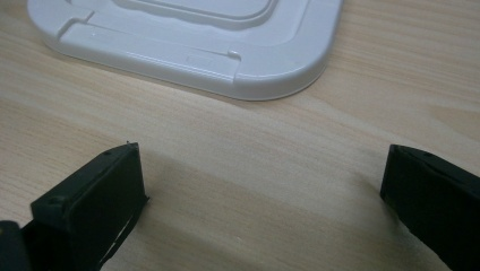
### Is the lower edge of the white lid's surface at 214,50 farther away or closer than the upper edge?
closer

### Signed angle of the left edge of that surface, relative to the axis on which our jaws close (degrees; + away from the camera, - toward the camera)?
2

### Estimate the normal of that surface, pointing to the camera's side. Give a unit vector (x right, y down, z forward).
[-0.03, -0.47, -0.88]

